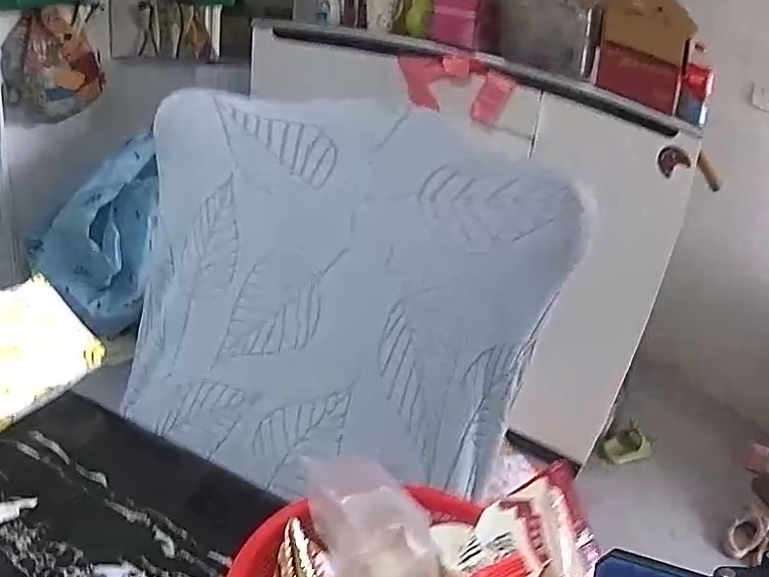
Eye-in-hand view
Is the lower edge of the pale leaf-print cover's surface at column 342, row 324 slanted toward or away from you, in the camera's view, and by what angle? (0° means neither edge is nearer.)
Toward by 2°.
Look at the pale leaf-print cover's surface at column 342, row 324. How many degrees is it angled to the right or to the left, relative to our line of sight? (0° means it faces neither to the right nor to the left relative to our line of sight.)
Left by 15°.
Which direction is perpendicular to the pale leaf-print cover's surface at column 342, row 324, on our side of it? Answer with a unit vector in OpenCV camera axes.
x=-0.20, y=-0.09, z=-0.98
